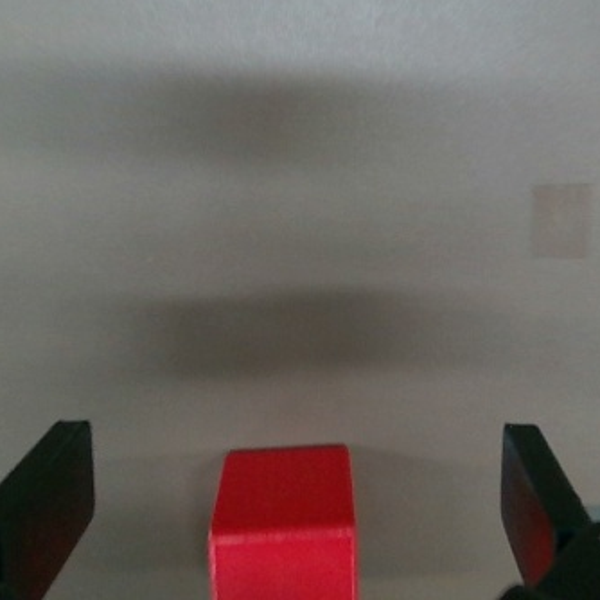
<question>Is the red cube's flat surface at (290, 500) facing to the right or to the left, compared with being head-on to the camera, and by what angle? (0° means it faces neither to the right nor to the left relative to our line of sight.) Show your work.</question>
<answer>Normal (right, down, forward): x=-0.04, y=-0.92, z=-0.38
Result: 5° left</answer>
